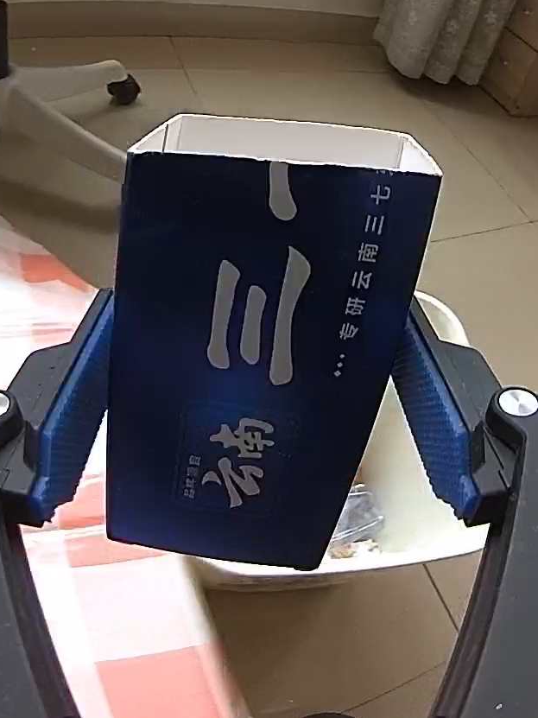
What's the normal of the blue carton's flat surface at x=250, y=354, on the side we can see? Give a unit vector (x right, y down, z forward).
x=0.00, y=0.47, z=-0.88
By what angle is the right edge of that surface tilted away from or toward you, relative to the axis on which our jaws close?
Toward by 2°.
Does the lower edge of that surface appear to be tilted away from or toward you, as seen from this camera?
Away.
